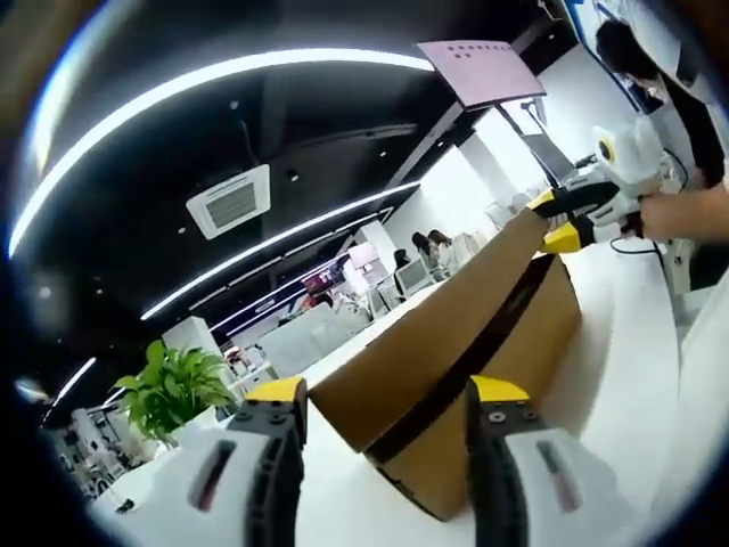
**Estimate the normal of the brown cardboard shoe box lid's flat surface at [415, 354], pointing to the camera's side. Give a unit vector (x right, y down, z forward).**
(0.24, -0.39, -0.89)

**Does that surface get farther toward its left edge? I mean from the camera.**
no

